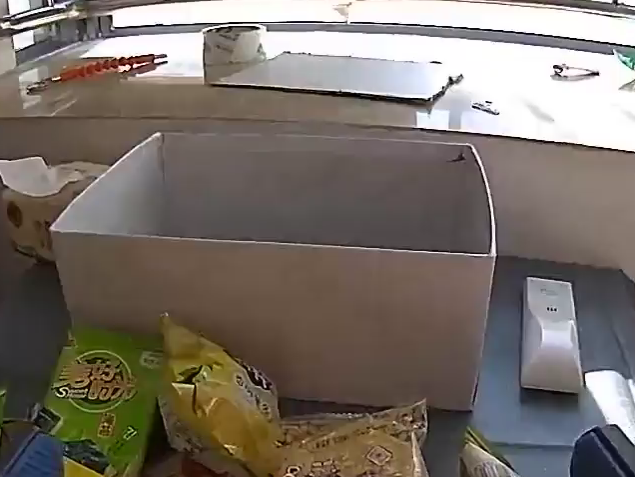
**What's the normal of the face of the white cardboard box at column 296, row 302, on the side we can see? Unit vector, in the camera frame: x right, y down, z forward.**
[-0.12, 0.46, -0.88]

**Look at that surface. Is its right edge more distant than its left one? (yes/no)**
No.

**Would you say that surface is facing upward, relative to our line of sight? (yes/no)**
No.

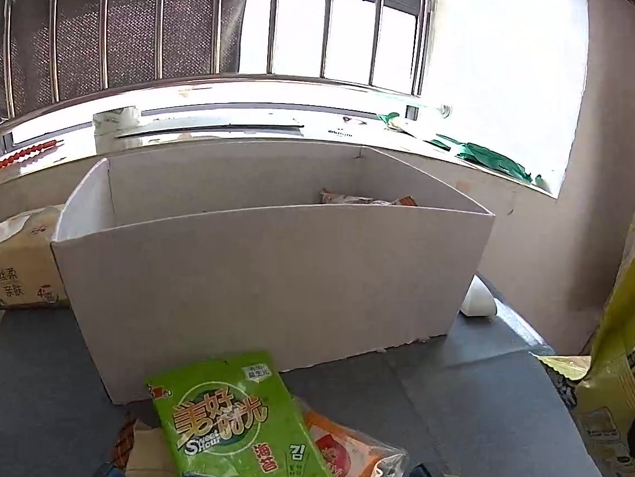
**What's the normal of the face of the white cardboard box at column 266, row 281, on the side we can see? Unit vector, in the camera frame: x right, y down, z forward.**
[0.41, 0.44, -0.80]

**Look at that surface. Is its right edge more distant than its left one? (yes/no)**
Yes.

